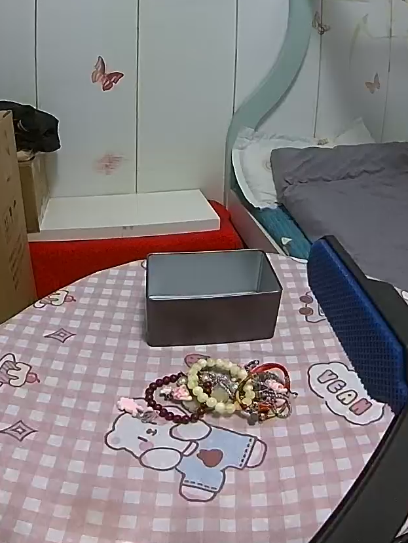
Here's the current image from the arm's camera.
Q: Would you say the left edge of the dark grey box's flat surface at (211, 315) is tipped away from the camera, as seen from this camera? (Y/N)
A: N
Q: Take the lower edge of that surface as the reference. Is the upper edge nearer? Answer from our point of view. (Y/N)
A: Y
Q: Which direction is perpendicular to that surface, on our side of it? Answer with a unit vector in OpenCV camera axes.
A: x=0.13, y=0.54, z=-0.83
